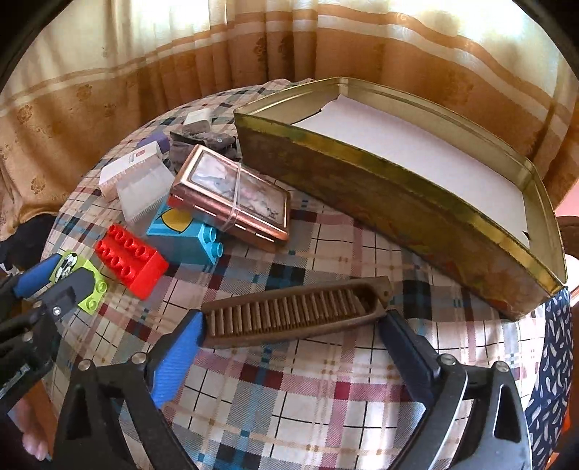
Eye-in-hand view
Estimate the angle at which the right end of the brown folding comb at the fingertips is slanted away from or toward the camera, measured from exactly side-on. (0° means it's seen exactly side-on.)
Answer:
away by 4 deg
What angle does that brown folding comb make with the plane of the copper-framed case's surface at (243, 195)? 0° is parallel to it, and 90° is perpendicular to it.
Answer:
39 deg
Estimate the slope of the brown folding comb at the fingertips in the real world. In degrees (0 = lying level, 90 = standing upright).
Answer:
1 deg
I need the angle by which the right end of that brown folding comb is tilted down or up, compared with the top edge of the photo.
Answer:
up by 10 deg
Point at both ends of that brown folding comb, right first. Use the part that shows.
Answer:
(392, 293) and (199, 326)
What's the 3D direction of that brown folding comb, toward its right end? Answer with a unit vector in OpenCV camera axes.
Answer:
x=0.99, y=-0.14, z=0.08
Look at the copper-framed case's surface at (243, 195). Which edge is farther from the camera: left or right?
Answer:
right
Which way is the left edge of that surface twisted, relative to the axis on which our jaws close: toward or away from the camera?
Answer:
toward
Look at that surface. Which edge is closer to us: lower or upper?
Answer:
lower
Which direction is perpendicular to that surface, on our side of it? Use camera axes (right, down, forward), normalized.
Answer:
x=0.63, y=-0.45, z=-0.64
